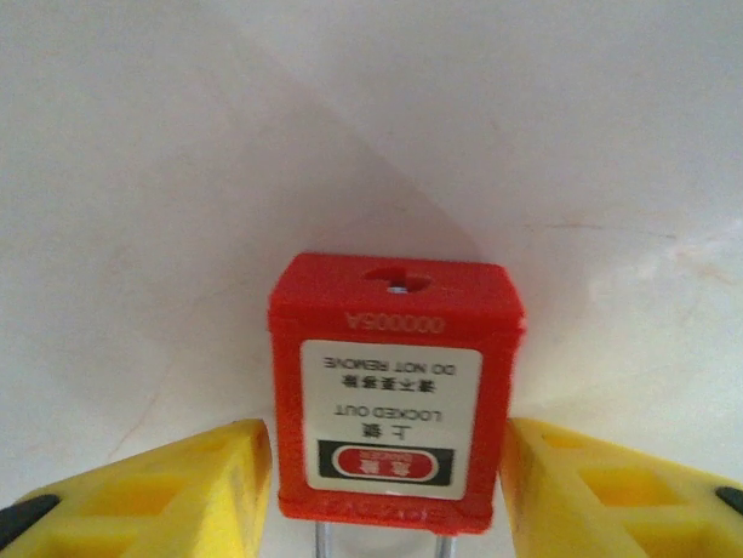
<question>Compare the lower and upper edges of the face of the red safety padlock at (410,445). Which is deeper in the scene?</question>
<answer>The lower edge</answer>
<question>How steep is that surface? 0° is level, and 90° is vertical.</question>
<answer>2 deg</answer>
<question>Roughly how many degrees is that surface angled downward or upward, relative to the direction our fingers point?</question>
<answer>Upward by 2 deg</answer>
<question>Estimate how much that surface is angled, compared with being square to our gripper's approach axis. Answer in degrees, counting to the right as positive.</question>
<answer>-2</answer>
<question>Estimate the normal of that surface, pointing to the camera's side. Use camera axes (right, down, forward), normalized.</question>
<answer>x=-0.06, y=0.43, z=-0.90</answer>
